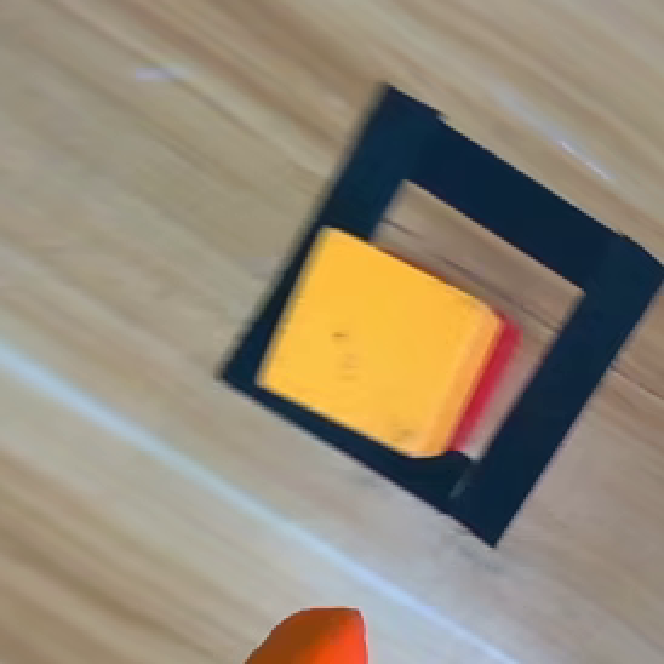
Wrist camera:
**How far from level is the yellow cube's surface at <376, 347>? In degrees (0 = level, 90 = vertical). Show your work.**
Normal (right, down, forward): (-0.28, -0.03, -0.96)
Up: (-0.25, -0.10, -0.96)
Result: 5°

